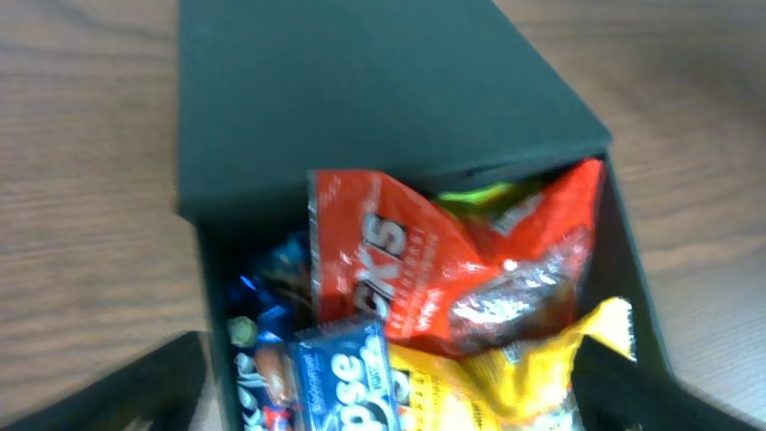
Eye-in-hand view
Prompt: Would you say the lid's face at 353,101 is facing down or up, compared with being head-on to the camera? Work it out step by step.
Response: Normal (right, down, forward): [0.10, -0.59, -0.80]
Result: up

